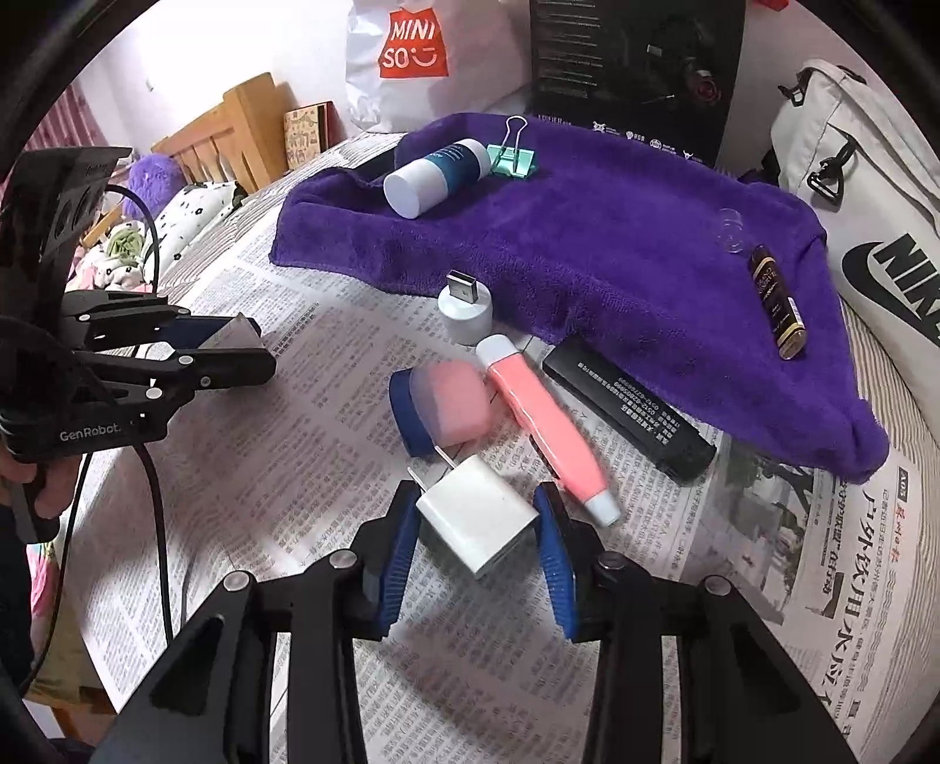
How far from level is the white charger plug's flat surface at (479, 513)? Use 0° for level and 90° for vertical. 0°.
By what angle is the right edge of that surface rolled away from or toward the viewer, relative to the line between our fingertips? 3° toward.
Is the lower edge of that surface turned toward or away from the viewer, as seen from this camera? Toward.
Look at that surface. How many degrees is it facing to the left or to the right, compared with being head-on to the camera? 3° left.
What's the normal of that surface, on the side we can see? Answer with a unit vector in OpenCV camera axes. [-0.07, -0.57, -0.82]
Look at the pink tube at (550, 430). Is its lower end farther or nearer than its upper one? Nearer.
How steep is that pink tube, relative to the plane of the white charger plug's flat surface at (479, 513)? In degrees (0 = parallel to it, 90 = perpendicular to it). 3°.
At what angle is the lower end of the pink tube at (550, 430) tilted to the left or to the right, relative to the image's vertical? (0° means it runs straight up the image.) 34° right.
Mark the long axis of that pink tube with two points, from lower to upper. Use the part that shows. (612, 523) and (486, 337)
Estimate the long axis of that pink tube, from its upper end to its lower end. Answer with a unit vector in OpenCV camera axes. [0.46, 0.74, -0.49]
